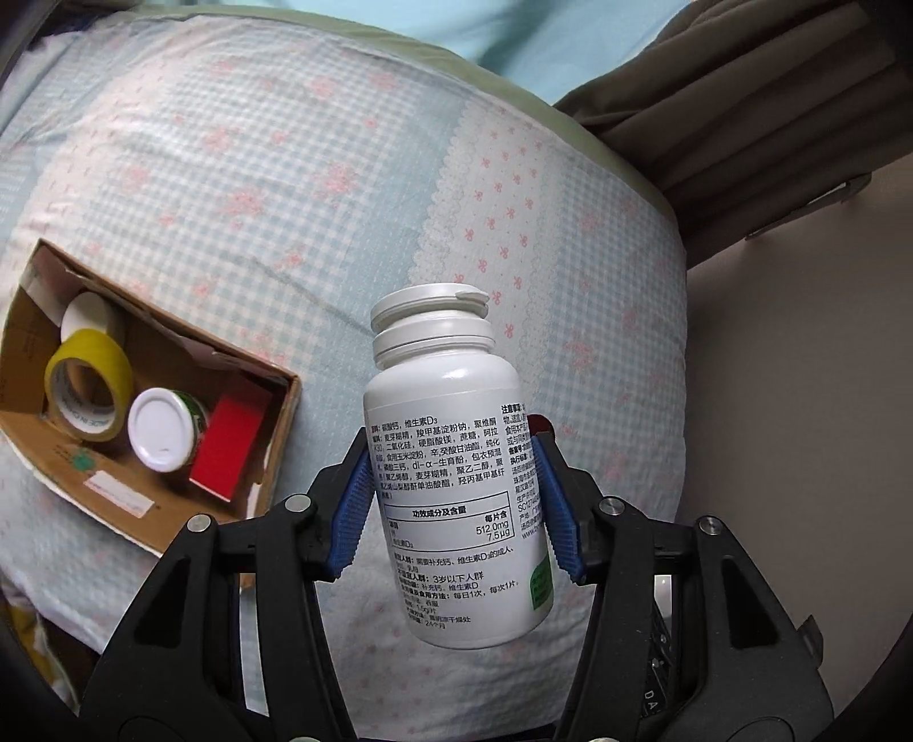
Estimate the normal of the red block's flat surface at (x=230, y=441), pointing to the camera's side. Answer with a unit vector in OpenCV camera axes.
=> x=0.42, y=-0.09, z=-0.90
